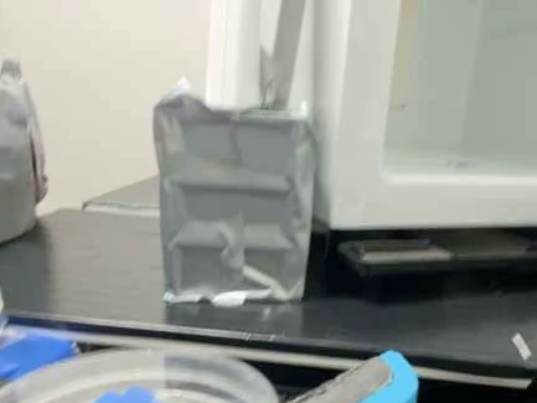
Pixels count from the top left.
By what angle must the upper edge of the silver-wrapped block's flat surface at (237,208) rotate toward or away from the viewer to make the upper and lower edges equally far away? turn it away from the viewer by 11 degrees
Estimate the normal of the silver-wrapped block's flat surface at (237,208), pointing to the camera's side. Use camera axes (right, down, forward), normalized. (0.02, 0.18, -0.98)
